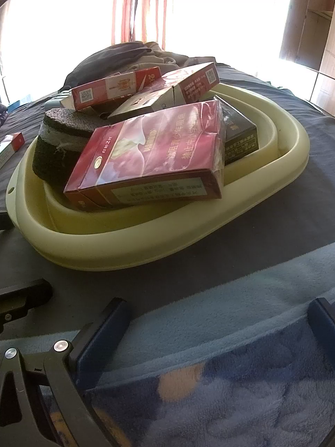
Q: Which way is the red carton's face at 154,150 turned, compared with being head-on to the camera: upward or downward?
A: Upward.
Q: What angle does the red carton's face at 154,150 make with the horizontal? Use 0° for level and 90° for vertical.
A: 16 degrees.
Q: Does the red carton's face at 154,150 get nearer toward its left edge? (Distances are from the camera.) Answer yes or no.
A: No.
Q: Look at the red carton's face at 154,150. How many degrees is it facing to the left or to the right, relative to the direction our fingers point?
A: To the left by 10 degrees.
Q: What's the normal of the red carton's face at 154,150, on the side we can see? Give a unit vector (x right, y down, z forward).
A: [-0.33, -0.48, -0.81]
